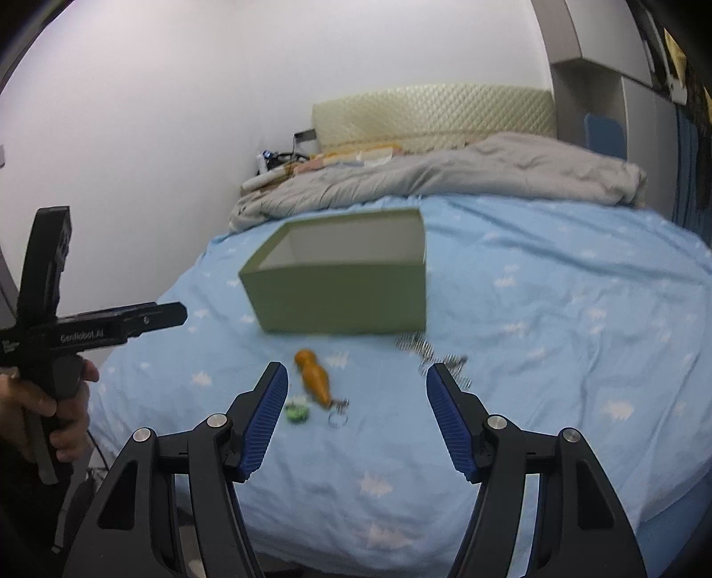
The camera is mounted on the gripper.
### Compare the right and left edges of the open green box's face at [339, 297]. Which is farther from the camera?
Left

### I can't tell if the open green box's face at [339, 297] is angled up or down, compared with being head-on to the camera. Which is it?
Down

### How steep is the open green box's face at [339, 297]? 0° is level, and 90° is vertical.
88°

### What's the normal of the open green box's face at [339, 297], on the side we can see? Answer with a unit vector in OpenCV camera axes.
(-0.20, 0.54, -0.82)

